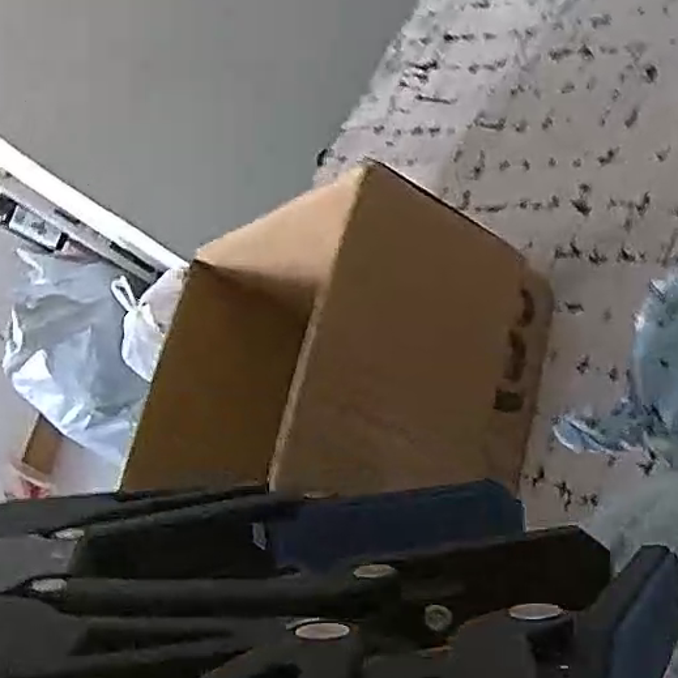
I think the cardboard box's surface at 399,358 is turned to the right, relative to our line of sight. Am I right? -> yes
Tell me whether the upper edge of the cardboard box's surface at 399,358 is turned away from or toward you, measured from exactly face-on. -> away
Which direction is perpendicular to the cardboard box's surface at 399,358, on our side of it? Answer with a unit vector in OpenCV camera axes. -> x=0.49, y=-0.21, z=-0.84
